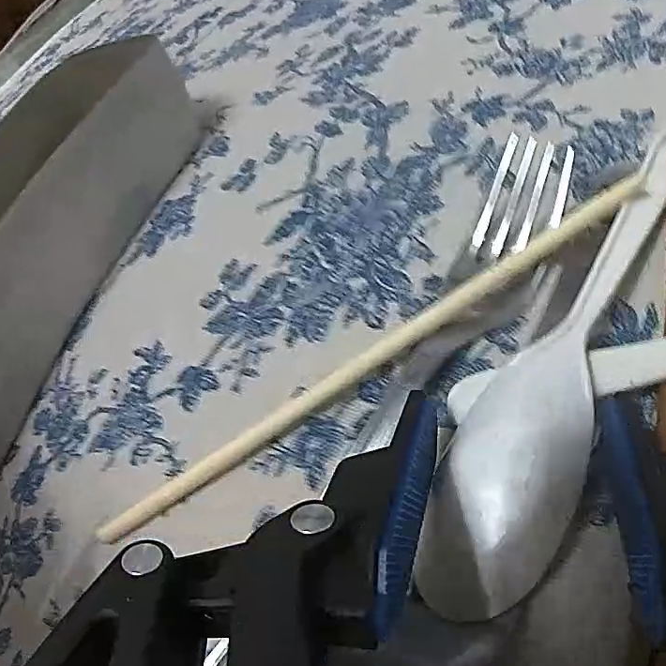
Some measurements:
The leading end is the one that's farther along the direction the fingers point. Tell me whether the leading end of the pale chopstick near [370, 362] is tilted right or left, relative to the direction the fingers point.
right
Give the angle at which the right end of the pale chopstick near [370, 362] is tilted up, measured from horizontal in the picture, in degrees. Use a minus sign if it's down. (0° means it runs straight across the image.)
34
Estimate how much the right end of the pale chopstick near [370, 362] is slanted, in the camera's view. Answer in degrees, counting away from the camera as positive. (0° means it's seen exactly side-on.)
-7
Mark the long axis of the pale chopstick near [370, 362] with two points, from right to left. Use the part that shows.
[646, 179] and [101, 542]
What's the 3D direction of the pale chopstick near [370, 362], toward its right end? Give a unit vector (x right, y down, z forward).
x=0.83, y=-0.55, z=-0.11
